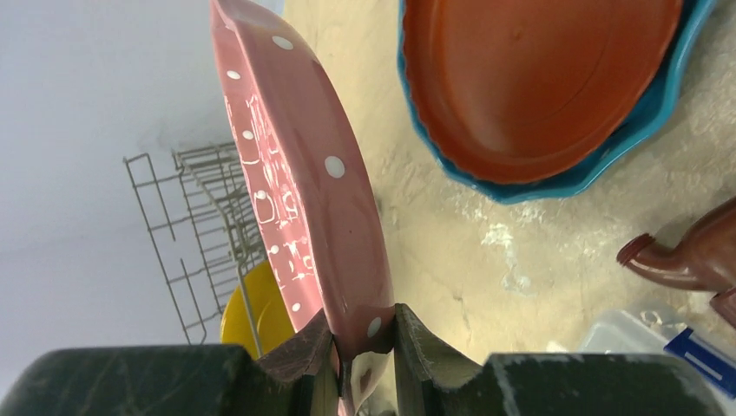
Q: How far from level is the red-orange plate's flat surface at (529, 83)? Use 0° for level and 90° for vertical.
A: 2 deg
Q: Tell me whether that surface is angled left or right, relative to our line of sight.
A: left
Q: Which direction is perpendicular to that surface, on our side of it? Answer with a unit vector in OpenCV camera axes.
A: (-0.86, 0.21, -0.46)
